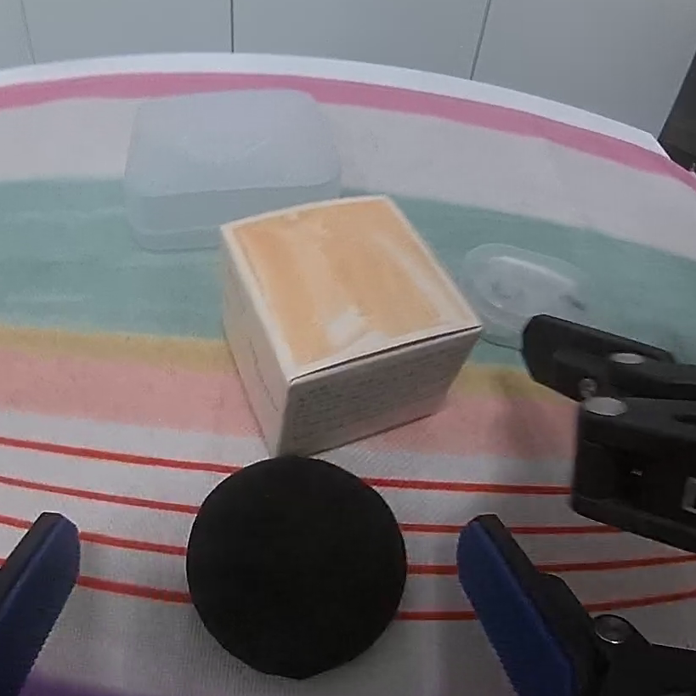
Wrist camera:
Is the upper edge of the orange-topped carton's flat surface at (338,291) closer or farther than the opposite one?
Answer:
Farther.
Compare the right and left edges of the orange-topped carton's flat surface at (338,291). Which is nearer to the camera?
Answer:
The left edge.
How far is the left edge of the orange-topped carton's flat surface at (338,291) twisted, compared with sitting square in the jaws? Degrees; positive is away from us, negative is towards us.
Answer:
0
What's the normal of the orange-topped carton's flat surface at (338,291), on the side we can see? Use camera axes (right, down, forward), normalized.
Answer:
x=0.14, y=-0.56, z=-0.82
